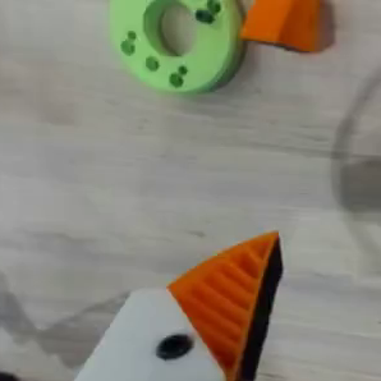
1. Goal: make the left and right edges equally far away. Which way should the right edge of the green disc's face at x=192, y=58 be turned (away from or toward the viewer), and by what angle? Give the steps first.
Normal (right, down, forward): [-0.46, 0.21, -0.86]
Result: turn it 27° away from the viewer
